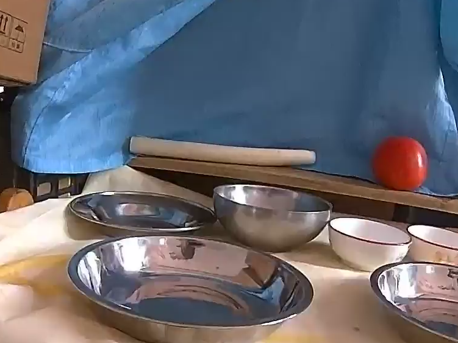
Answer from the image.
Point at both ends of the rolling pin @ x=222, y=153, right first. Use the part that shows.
x=315, y=162 and x=128, y=147
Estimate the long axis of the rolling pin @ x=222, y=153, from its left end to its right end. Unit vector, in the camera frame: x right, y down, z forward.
[0.99, 0.08, 0.10]
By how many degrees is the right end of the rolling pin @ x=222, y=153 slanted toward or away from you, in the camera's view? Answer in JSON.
{"direction": "away", "degrees": 5}
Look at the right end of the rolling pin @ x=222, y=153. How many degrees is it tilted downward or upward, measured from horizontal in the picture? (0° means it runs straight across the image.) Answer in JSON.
{"direction": "down", "degrees": 5}
